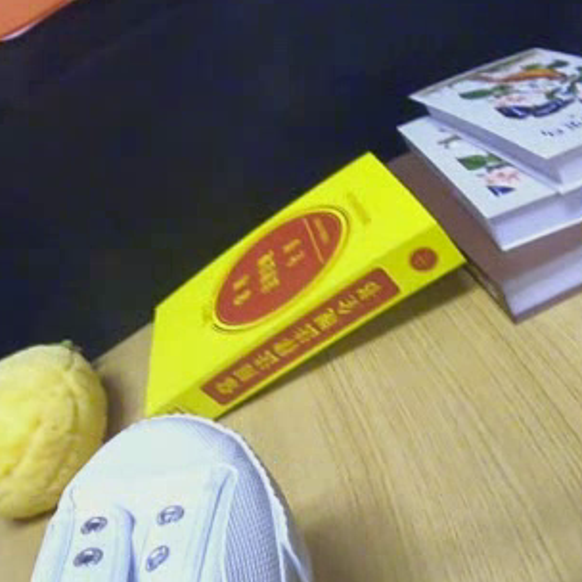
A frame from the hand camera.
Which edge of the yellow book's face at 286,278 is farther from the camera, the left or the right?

left

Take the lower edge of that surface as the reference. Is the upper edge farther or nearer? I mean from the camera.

farther

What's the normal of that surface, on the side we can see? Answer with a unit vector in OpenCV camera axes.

x=-0.63, y=-0.62, z=-0.46

